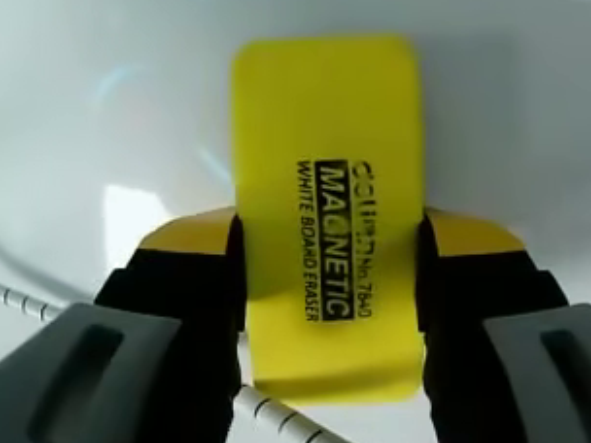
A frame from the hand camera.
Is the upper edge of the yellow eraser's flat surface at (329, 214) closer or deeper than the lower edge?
closer

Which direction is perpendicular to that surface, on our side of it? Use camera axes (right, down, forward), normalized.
[-0.07, 0.28, -0.96]

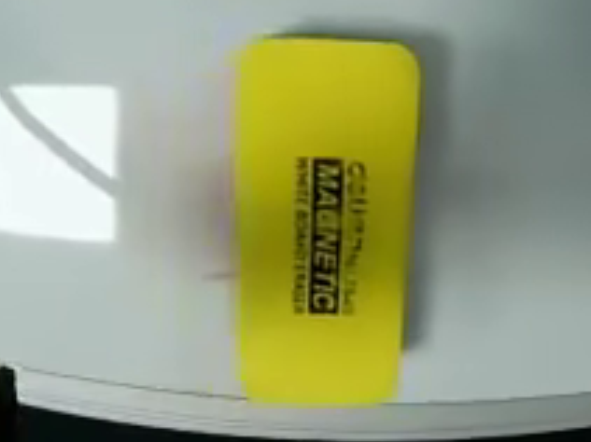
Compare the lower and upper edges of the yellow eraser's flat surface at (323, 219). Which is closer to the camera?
the upper edge

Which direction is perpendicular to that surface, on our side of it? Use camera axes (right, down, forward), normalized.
[-0.04, 0.27, -0.96]

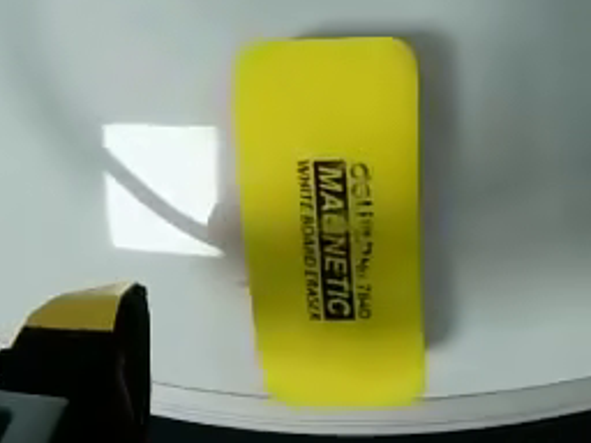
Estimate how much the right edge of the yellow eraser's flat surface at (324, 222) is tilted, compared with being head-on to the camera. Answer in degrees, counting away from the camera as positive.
-8

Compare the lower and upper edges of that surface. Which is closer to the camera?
the upper edge

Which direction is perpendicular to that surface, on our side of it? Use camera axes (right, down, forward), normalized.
[-0.19, 0.25, -0.95]

